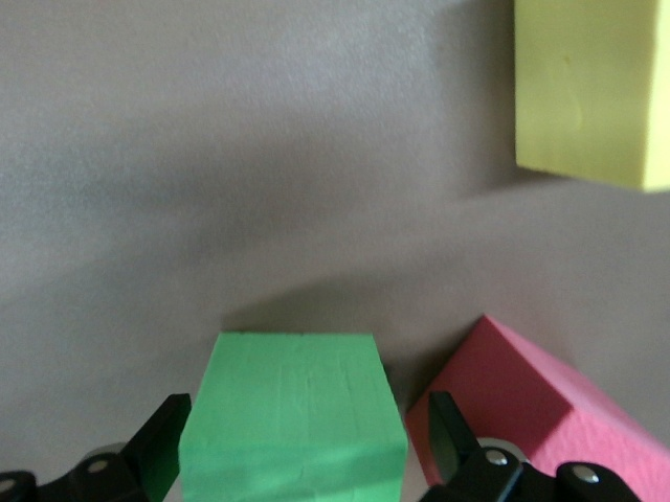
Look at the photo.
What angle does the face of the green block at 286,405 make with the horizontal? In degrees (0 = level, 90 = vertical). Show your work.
Normal (right, down, forward): x=0.06, y=-0.95, z=-0.30
Up: x=0.08, y=0.31, z=-0.95
Result: 90 degrees.
